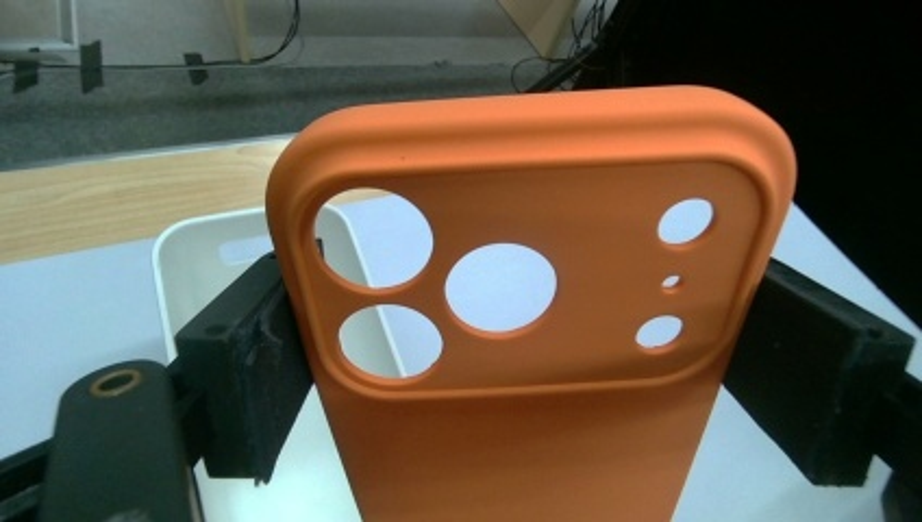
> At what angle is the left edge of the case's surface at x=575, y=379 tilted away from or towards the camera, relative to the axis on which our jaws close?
Towards by 1°.
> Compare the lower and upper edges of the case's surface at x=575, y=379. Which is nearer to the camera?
Upper.
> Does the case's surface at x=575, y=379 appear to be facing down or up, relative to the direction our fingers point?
Down.
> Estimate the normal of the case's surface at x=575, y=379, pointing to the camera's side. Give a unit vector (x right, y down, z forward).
(0.01, 0.48, -0.88)
